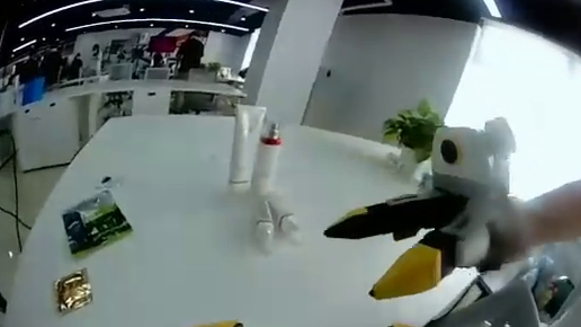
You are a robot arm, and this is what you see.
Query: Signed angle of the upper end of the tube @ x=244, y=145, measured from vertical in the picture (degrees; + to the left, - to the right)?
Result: -9
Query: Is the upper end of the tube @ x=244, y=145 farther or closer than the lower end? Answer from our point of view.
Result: closer
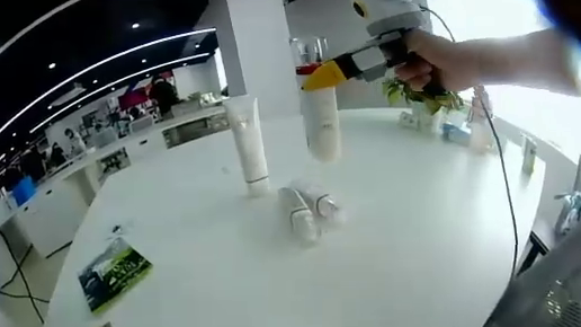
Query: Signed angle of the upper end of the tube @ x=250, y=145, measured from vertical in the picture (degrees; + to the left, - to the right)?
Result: 13
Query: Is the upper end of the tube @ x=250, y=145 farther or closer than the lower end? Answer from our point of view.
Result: closer
